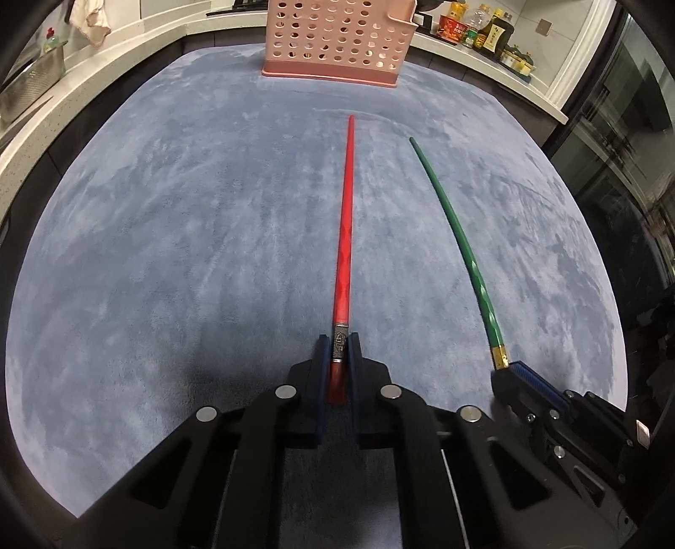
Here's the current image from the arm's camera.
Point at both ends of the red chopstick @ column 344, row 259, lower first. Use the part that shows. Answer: column 335, row 404 and column 351, row 115
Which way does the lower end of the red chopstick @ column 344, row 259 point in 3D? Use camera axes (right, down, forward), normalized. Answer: (-0.06, 0.89, -0.46)
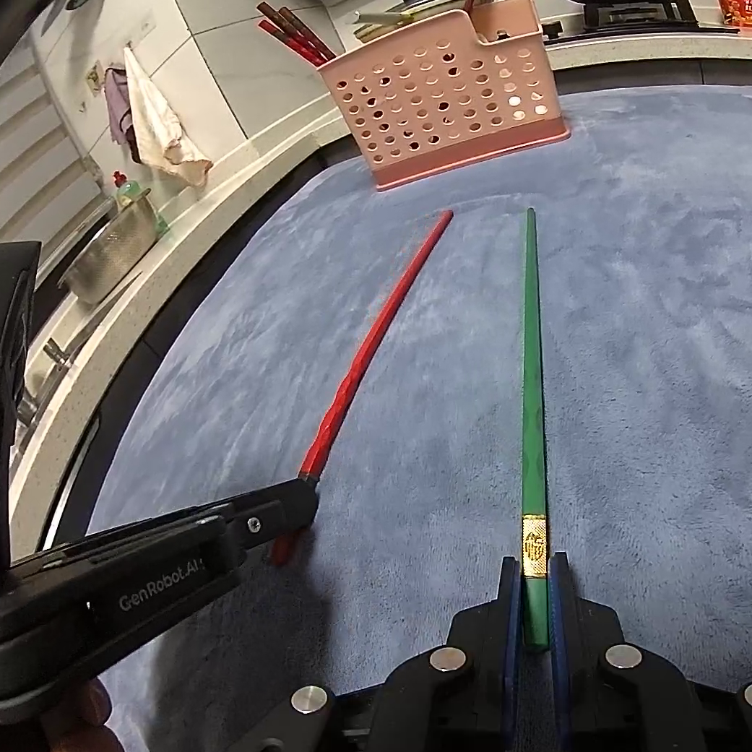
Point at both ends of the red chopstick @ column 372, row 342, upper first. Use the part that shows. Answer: column 451, row 210 and column 307, row 480
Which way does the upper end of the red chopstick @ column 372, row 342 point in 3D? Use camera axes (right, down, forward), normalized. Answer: (0.36, -0.76, 0.54)
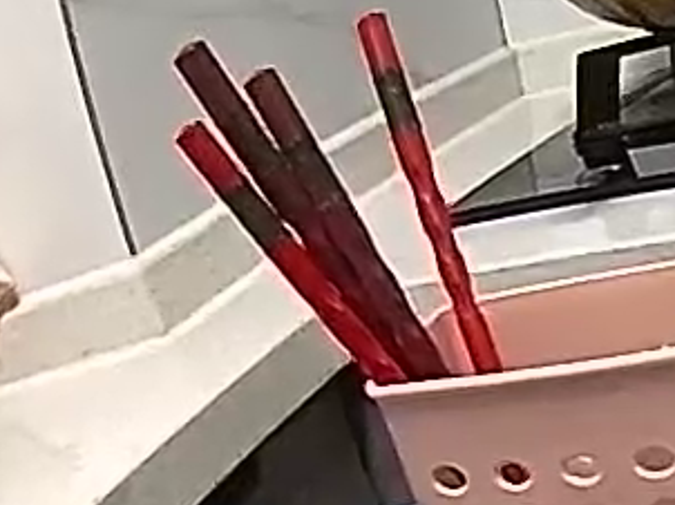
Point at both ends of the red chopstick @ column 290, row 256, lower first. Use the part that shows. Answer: column 397, row 385 and column 186, row 126
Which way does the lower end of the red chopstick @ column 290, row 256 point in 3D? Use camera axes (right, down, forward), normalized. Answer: (0.64, 0.77, 0.03)
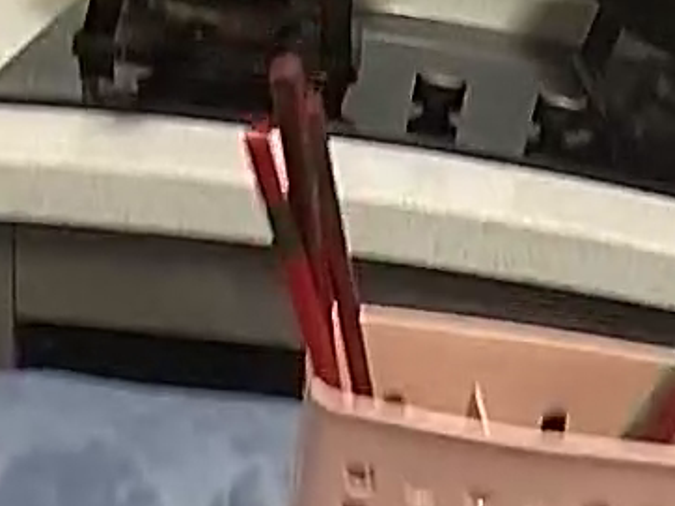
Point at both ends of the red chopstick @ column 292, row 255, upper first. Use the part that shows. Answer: column 252, row 124 and column 332, row 387
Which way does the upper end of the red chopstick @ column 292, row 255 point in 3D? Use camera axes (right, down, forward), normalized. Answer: (-0.23, -0.86, -0.46)
